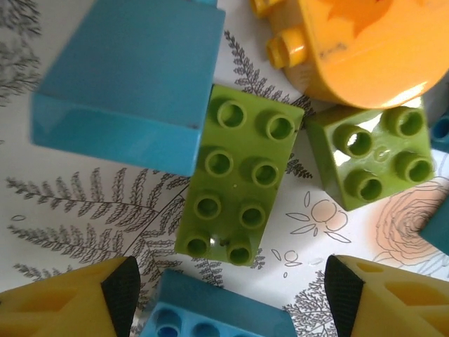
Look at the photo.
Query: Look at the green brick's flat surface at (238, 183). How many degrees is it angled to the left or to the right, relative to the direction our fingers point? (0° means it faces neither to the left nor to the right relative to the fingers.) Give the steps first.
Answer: Normal (right, down, forward): [0.04, 0.29, -0.95]
Fingers: [0.01, -0.43, 0.90]
Result: 3 deg right
